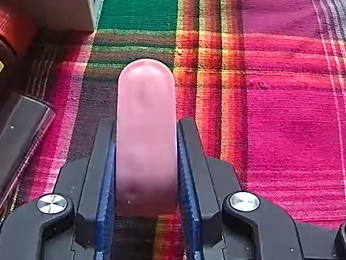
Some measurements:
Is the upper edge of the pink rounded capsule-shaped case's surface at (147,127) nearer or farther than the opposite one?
Farther.
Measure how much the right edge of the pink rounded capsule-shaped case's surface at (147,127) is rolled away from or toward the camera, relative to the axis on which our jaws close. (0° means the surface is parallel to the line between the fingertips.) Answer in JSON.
{"direction": "toward", "degrees": 2}
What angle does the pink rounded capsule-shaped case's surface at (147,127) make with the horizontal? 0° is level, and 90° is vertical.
8 deg.
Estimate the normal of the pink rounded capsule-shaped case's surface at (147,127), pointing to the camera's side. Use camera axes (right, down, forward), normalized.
x=0.04, y=-0.30, z=-0.95
